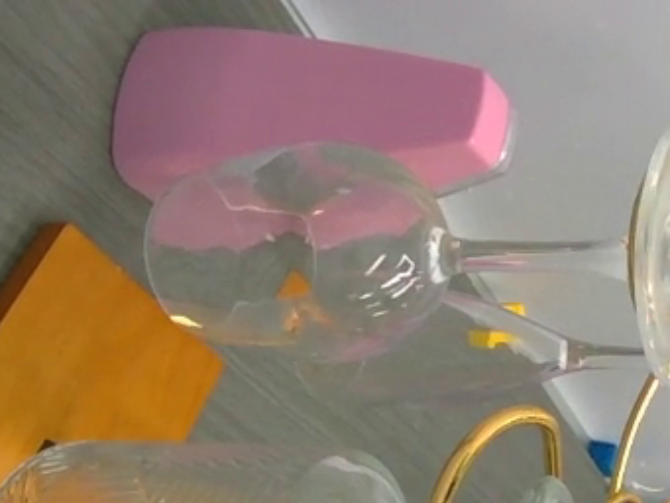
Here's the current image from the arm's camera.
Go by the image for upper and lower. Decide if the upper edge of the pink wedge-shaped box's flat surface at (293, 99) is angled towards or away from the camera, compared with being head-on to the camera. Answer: away
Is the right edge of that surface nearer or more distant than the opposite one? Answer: nearer
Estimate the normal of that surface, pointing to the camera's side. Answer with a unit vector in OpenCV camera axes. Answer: [-0.44, -0.34, -0.83]
